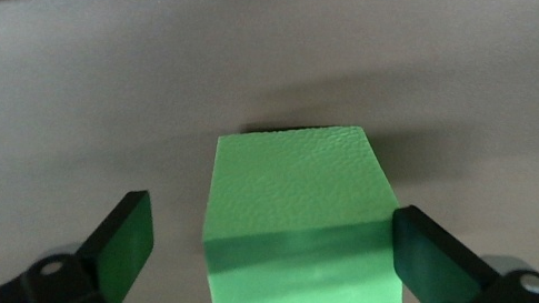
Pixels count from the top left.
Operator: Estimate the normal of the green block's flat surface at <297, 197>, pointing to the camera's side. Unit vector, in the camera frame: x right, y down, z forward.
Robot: (-0.06, -0.85, -0.52)
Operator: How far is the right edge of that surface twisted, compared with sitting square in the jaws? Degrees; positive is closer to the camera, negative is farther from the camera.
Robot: 1
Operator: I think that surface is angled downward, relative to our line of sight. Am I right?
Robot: Nope
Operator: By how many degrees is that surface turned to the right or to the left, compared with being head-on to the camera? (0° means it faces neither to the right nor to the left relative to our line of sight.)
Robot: Left by 4°
